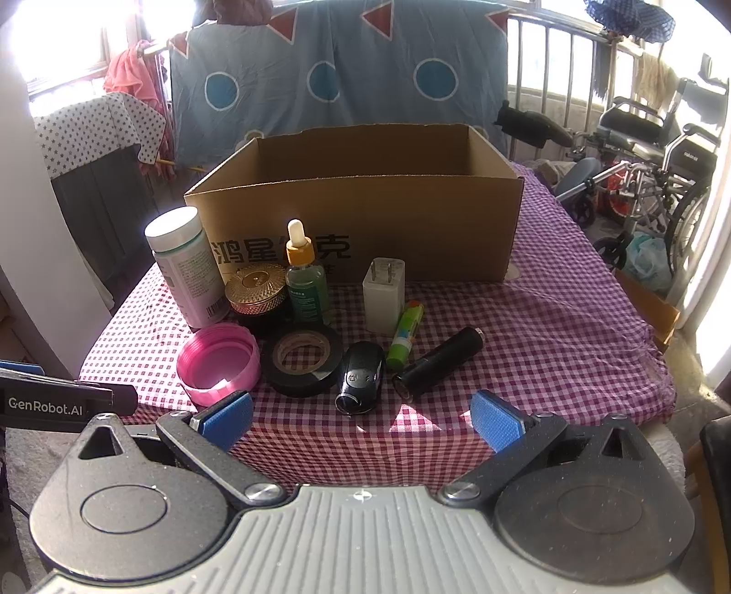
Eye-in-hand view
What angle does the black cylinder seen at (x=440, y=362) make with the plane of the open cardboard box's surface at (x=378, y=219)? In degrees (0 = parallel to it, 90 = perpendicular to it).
40°.

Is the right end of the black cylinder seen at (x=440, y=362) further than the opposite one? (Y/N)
Y

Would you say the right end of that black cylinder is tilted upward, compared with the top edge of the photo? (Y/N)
Y

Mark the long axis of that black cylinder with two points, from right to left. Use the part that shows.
(x=481, y=329) and (x=398, y=394)

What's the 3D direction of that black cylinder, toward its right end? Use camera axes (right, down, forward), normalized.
(0.79, -0.47, 0.38)

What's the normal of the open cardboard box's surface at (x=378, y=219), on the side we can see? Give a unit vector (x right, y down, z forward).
(-0.05, 0.65, -0.76)

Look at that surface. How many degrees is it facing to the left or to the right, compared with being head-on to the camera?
1° left.

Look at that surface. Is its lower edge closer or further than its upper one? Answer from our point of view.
Further.

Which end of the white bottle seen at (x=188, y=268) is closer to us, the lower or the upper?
Upper.

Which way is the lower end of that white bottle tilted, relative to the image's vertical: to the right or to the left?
Right.

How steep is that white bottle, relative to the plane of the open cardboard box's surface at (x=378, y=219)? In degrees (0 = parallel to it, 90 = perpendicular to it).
4°.

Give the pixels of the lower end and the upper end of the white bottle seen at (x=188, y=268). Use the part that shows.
(x=210, y=325) and (x=169, y=211)

